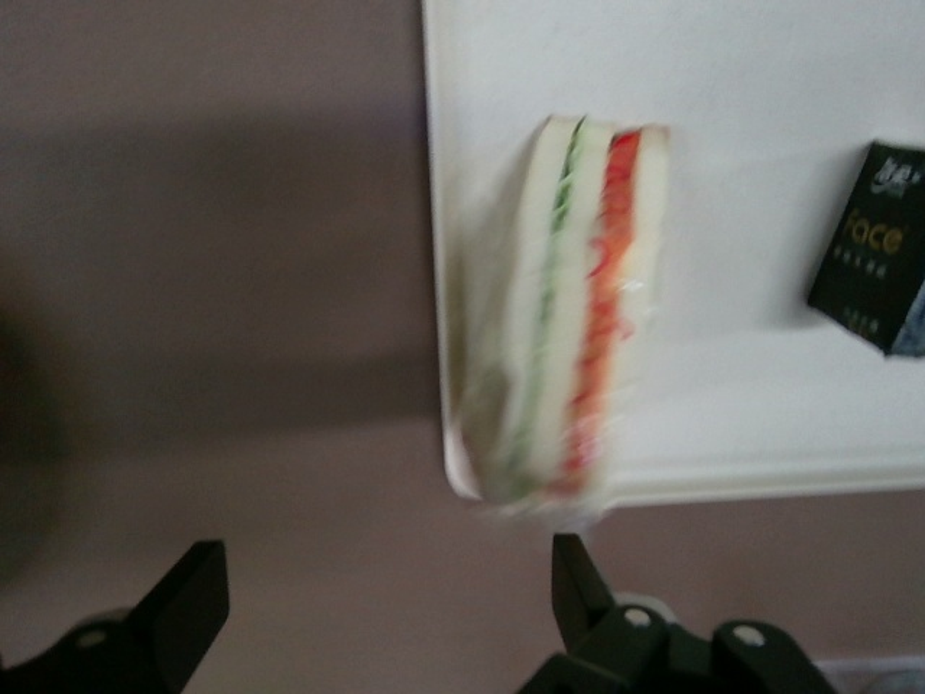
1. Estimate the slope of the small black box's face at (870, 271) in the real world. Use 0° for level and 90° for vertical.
88°
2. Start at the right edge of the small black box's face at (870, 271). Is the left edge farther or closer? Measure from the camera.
farther
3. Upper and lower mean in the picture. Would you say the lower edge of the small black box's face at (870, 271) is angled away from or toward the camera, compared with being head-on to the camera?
toward
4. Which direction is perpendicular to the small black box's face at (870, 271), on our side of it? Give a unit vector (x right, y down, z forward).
[-0.99, -0.07, -0.12]
